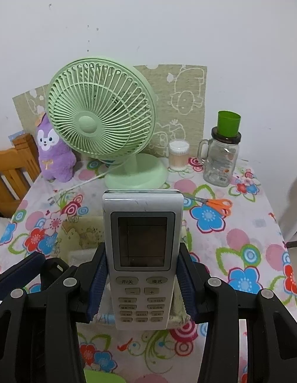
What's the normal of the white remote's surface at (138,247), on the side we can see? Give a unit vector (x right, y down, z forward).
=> x=0.05, y=0.23, z=-0.97
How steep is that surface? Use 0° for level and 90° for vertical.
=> 60 deg
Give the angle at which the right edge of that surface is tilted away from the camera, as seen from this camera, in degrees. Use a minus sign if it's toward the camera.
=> 0
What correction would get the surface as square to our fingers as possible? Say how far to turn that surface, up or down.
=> turn it 2 deg up
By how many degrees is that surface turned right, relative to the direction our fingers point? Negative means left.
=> 1
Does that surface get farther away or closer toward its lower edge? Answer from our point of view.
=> farther away
